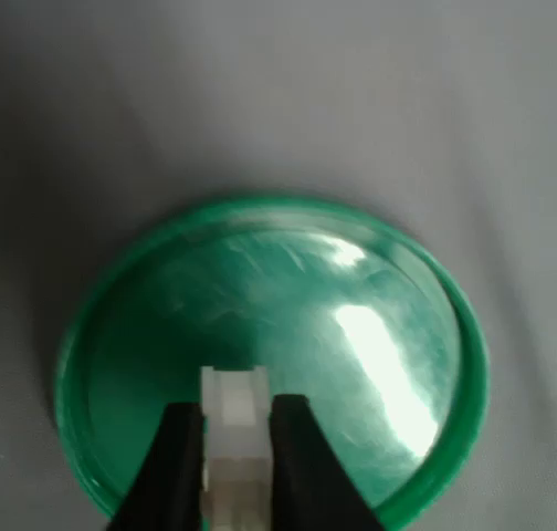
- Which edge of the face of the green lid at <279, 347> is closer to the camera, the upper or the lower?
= Upper.
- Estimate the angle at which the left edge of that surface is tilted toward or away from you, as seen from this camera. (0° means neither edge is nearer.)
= 7 deg toward.
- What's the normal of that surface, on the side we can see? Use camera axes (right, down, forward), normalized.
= x=0.12, y=0.38, z=-0.92
